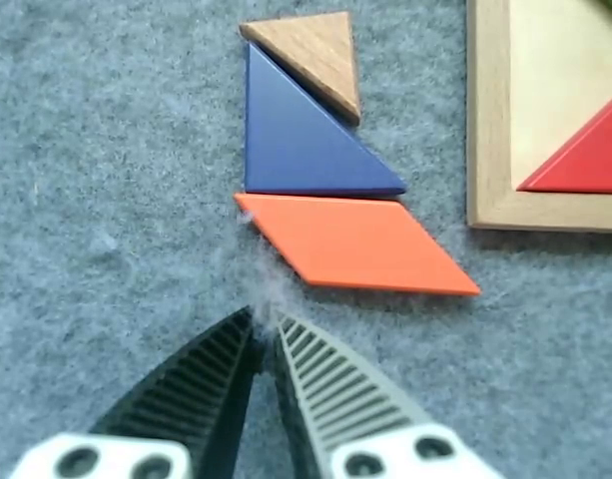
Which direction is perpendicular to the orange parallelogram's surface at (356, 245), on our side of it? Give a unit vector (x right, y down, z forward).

(-0.02, -0.14, -0.99)

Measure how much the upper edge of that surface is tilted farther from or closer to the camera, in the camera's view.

7° farther from the camera

